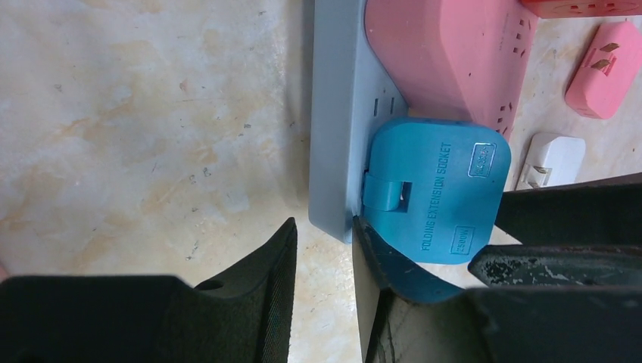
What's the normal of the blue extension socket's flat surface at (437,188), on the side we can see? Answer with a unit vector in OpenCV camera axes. [-0.02, 0.33, -0.94]
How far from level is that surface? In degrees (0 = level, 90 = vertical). 26 deg
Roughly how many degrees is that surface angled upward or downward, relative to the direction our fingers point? 31 deg up
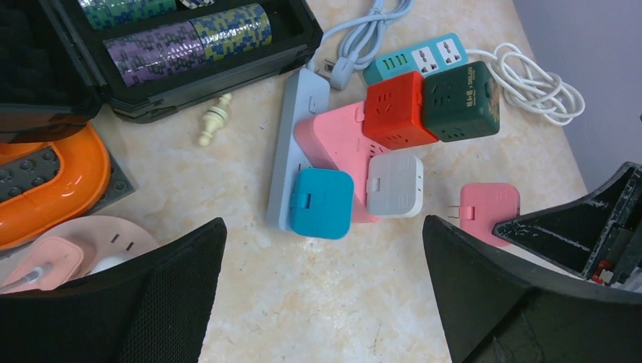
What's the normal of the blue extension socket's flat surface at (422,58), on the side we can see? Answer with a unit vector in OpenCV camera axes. [0.37, -0.20, -0.91]
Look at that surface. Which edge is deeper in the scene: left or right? right
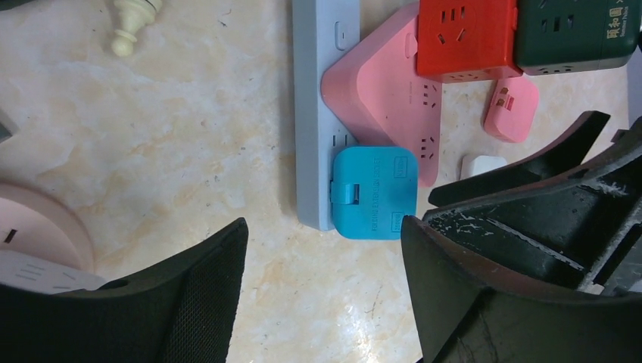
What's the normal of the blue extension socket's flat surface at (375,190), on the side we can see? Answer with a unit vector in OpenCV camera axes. [-0.04, 0.16, -0.99]
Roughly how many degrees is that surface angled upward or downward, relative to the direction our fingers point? 40 deg up
